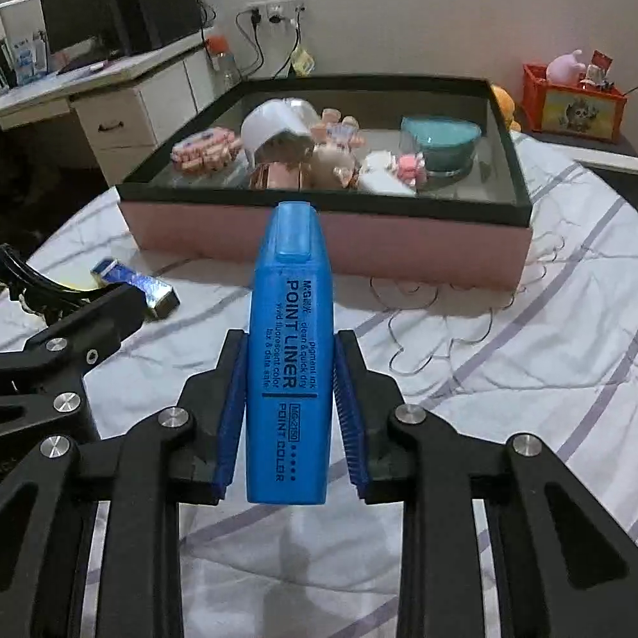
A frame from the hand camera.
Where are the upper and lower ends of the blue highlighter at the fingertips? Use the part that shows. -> (290, 202) and (289, 504)
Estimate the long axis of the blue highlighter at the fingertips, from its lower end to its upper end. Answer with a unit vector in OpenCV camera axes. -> x=-0.02, y=-0.96, z=0.29
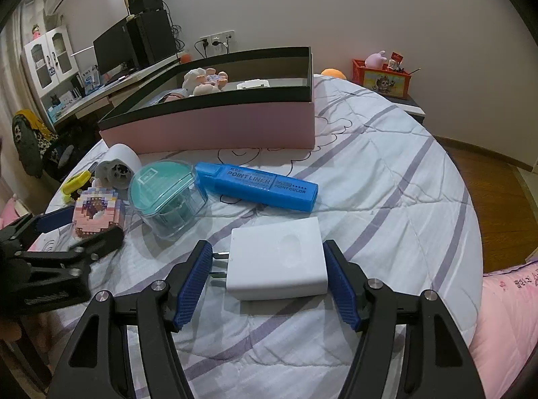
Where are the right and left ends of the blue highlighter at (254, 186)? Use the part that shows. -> (316, 200) and (193, 172)
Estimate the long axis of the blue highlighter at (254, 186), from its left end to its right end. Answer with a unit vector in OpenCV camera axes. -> x=0.92, y=0.22, z=-0.32
